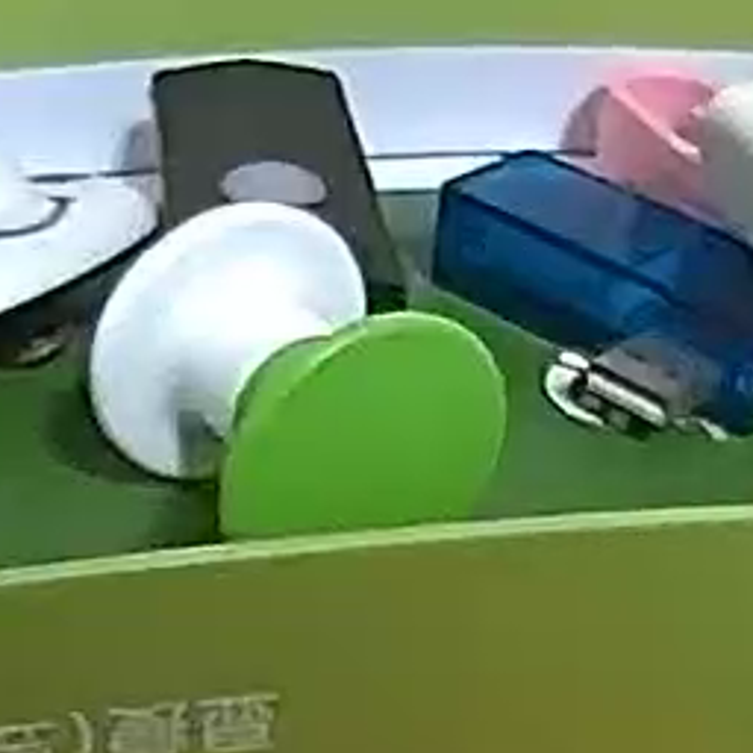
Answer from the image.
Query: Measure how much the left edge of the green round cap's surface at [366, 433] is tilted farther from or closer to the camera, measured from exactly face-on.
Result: Closer to the camera by 35°
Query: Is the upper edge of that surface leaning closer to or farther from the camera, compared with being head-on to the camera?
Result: Closer to the camera
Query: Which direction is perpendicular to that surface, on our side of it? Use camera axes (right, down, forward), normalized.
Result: (0.53, 0.37, -0.76)
